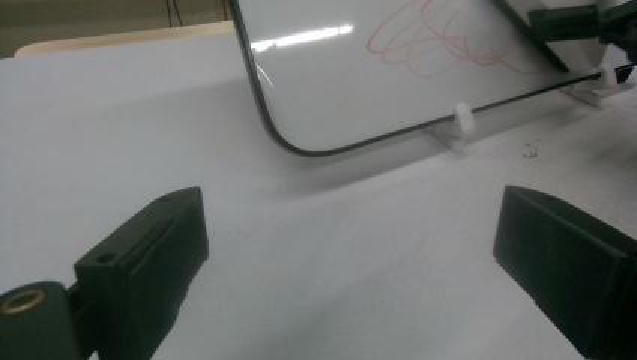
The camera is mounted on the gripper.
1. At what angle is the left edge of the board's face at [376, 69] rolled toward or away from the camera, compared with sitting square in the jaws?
21 deg toward the camera
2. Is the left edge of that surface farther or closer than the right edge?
Closer
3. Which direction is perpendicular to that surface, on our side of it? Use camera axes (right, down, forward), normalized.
(0.35, -0.01, -0.94)
